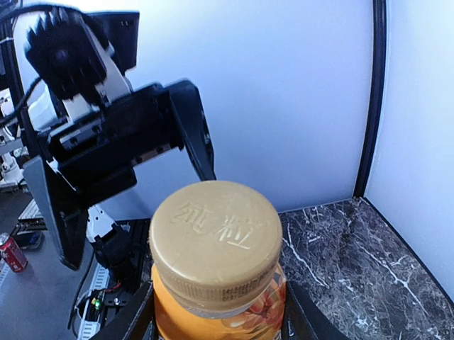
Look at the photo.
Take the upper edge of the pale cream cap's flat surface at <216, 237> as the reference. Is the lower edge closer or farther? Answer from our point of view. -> closer
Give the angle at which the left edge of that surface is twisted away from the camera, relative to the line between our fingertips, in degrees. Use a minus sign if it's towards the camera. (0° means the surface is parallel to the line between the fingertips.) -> 0
